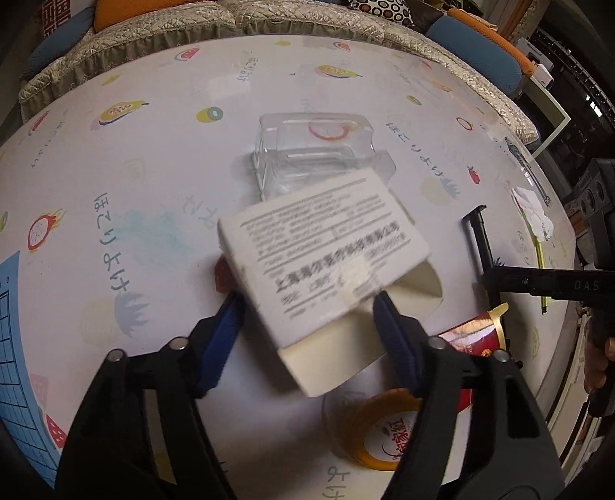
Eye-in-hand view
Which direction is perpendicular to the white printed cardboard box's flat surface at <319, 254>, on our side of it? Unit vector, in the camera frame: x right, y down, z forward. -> x=0.18, y=-0.36, z=-0.92
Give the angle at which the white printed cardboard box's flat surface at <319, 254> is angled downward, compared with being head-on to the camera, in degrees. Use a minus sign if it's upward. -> -21
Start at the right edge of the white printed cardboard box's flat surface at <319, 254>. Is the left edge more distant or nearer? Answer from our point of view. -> Nearer
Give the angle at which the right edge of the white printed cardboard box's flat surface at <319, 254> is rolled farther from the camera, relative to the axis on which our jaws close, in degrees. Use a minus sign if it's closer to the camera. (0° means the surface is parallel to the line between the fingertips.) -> 10
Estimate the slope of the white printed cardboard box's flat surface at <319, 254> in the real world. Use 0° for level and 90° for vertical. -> 2°
